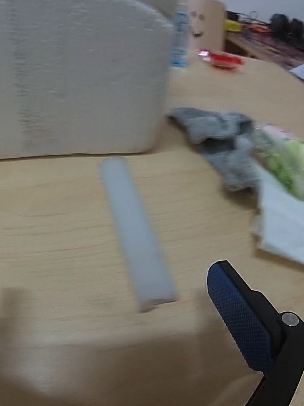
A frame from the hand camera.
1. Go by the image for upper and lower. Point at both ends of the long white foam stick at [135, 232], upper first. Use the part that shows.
[109, 157] and [160, 306]
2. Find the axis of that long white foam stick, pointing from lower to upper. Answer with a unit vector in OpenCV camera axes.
x=-0.33, y=-0.75, z=0.57
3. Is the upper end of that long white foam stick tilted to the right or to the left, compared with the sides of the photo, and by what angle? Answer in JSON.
{"direction": "left", "degrees": 19}
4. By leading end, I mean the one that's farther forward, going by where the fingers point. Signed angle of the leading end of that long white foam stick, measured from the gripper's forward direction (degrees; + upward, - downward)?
31
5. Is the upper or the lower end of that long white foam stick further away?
upper
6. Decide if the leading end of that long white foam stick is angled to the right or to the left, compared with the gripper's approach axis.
left
